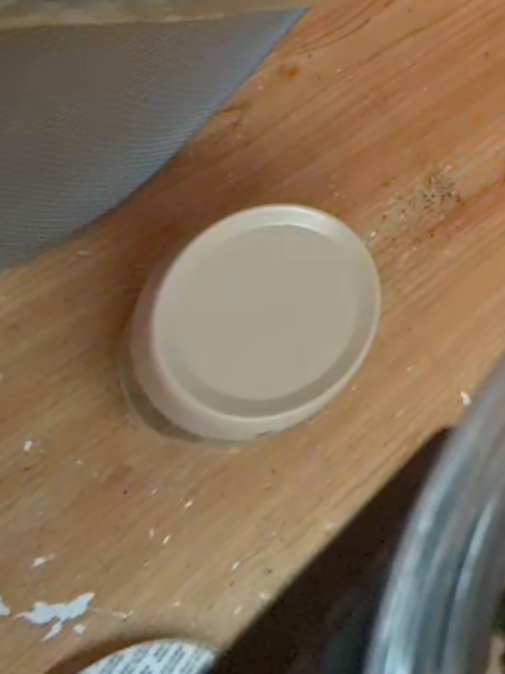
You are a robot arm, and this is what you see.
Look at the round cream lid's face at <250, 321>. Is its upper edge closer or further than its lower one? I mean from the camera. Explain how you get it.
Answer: Normal (right, down, forward): (0.24, -0.14, -0.96)
Result: Further
